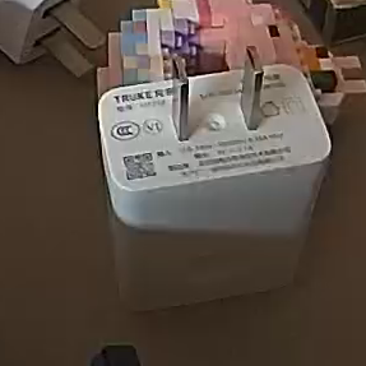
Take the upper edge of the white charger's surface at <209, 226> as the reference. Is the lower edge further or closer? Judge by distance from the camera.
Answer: Further
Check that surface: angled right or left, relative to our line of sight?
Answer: Right
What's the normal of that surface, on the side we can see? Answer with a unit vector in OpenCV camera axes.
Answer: [0.21, 0.79, -0.58]
